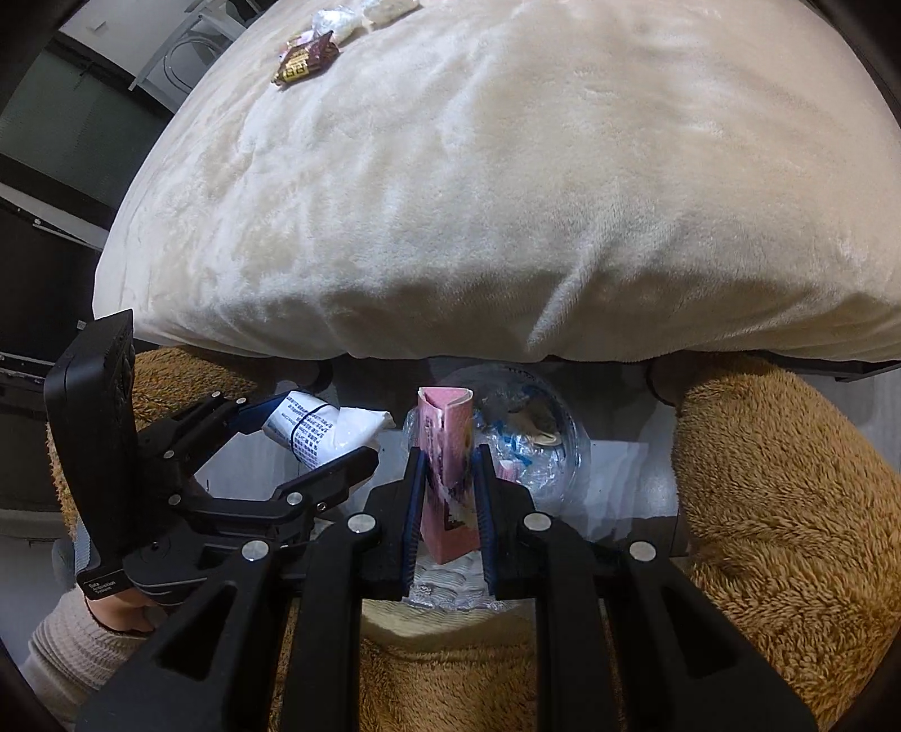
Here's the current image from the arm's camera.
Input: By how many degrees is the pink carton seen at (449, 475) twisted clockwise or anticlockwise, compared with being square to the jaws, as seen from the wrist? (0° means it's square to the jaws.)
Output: 3 degrees anticlockwise
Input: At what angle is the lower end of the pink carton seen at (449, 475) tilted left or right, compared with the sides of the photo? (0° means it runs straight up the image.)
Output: 3 degrees right
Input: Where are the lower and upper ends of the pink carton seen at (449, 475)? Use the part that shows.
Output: (453, 563) and (445, 386)
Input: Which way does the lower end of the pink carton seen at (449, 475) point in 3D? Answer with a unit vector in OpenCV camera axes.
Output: (0.04, 1.00, 0.03)
